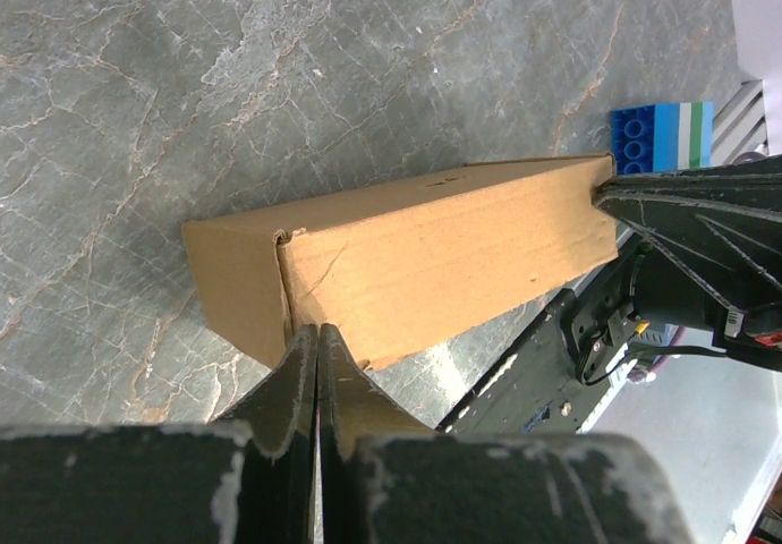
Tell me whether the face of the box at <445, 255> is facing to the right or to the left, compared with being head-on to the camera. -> Right
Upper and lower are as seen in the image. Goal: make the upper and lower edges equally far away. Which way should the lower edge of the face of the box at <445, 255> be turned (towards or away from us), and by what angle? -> Turn it towards us by 4°
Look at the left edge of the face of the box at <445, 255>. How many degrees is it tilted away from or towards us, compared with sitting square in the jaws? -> Towards by 31°
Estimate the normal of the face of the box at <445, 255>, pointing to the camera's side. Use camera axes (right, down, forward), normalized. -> (0.63, 0.07, -0.78)
